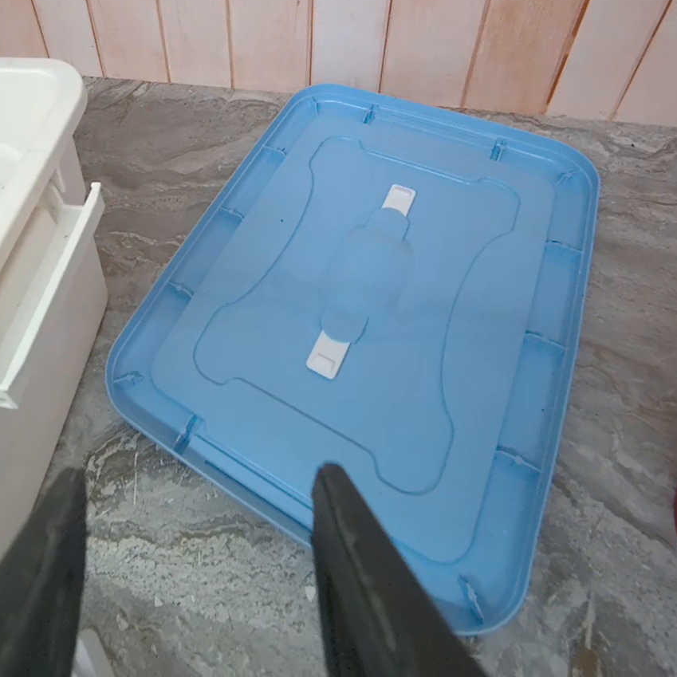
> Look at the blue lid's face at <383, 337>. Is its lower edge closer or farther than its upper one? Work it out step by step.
Normal (right, down, forward): [0.08, -0.49, -0.87]
Result: closer
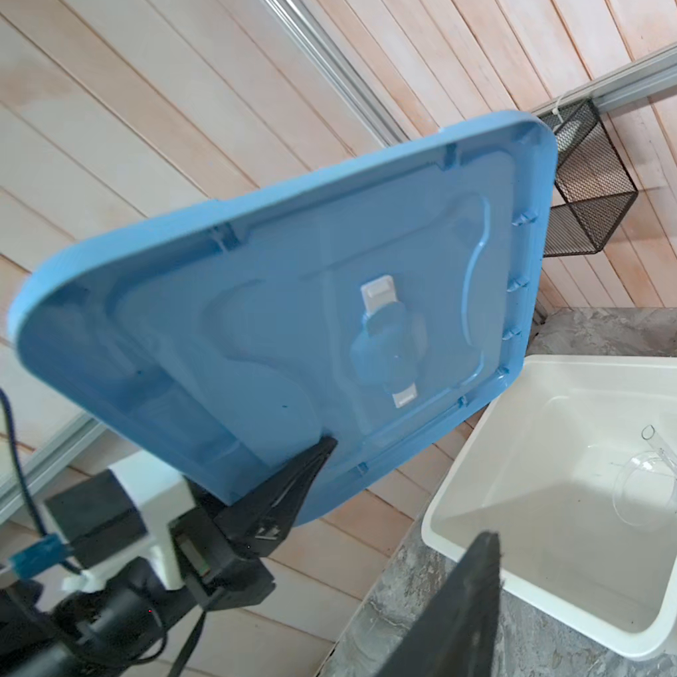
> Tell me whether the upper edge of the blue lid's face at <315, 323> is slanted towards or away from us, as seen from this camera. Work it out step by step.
Normal (right, down, forward): [0.37, 0.71, -0.60]
Result: towards
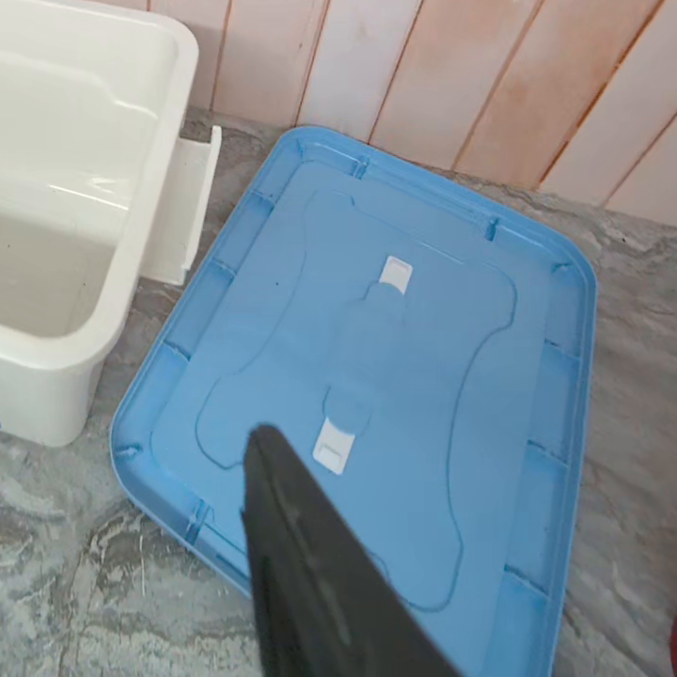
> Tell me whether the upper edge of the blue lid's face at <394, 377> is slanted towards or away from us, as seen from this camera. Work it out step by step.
Normal (right, down, forward): [0.27, -0.46, -0.85]
Result: away
